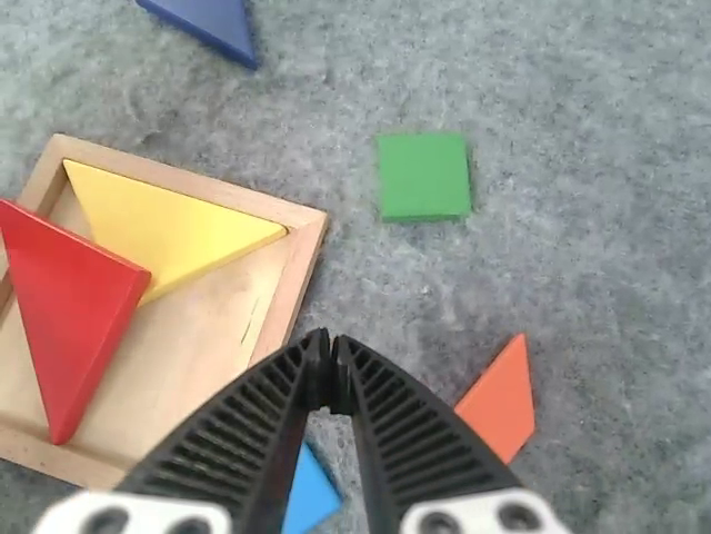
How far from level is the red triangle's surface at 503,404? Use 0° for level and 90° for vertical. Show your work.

Normal (right, down, forward): (-0.01, -0.26, -0.96)
Up: (-0.02, -0.27, -0.96)
Result: 1 deg

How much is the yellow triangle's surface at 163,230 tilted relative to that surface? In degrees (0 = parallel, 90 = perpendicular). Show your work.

Normal (right, down, forward): (-0.03, -0.25, -0.97)
Other normal: (-0.01, -0.26, -0.96)
Result: 2 deg

